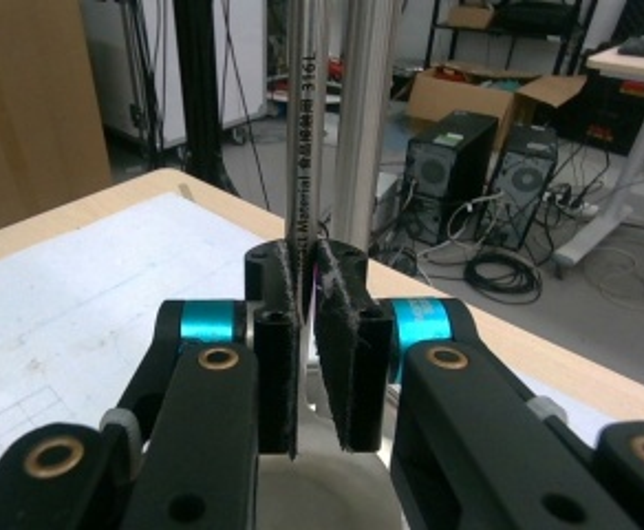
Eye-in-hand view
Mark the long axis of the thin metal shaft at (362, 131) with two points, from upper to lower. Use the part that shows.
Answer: (376, 0) and (349, 247)
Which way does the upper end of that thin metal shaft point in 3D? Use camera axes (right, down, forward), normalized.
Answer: (0.07, -0.86, -0.50)
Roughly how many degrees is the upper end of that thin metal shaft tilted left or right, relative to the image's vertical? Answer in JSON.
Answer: {"direction": "right", "degrees": 6}
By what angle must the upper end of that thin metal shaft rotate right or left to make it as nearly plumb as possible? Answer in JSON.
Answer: {"turn": "right", "degrees": 2}
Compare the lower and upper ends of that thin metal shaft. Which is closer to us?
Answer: the upper end
